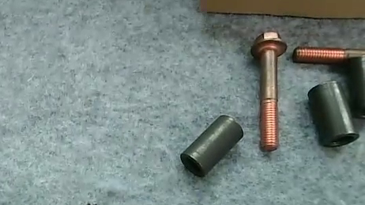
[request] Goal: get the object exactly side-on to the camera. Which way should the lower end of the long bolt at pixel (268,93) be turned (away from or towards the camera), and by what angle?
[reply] turn it away from the camera by 30°
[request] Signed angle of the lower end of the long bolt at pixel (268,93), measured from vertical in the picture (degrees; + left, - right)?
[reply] 0
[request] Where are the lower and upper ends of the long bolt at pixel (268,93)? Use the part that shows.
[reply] (269,151) and (268,31)
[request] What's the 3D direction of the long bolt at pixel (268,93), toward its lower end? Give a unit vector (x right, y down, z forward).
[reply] (-0.05, 0.88, -0.48)
